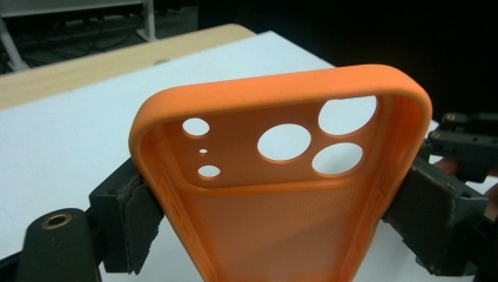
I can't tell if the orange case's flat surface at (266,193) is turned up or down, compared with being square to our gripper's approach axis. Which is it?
Down

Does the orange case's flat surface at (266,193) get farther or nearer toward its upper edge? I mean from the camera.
Nearer

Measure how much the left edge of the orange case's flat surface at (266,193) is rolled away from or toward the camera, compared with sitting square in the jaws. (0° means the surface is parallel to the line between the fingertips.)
1 degree toward

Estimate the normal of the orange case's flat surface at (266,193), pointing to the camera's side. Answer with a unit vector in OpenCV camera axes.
x=0.01, y=0.58, z=-0.82

